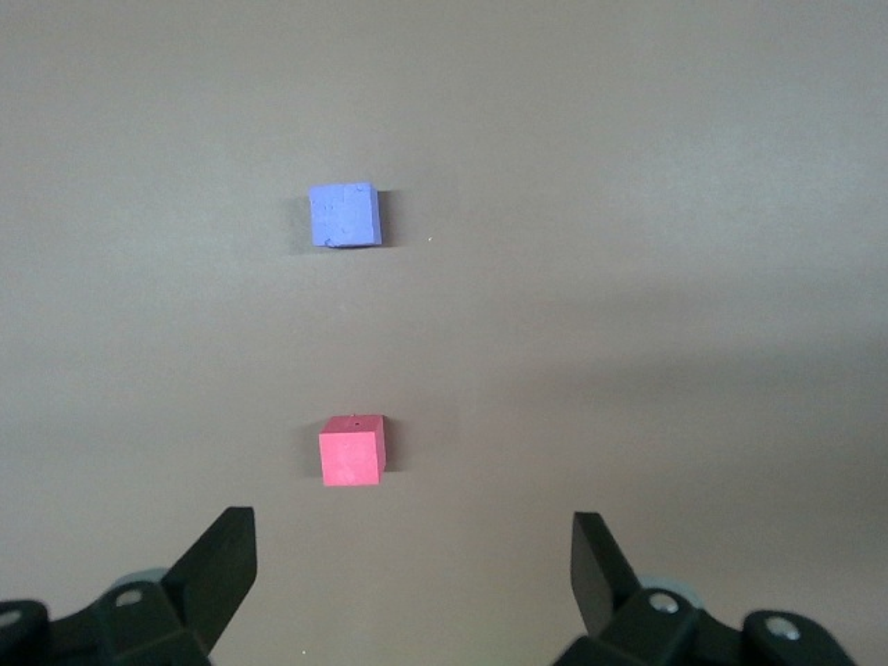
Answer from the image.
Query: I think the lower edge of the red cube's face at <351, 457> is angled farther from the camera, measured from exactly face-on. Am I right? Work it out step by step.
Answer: Normal (right, down, forward): (-0.03, 0.14, -0.99)
Result: yes
